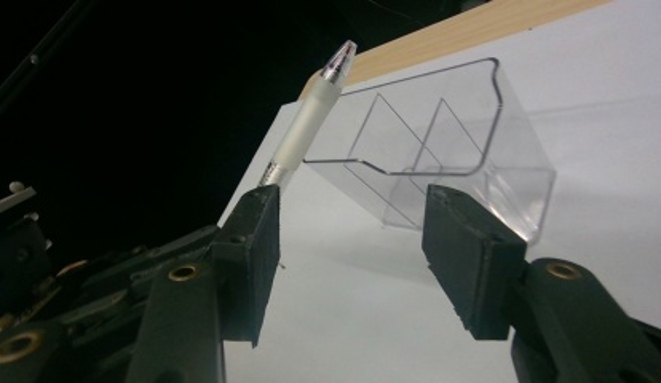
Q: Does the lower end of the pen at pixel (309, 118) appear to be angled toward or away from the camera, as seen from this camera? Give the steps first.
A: Ends: lower (268, 190); upper (353, 42)
Axis, upper to lower (right, down, forward): [-0.51, 0.80, 0.30]
Result: Away
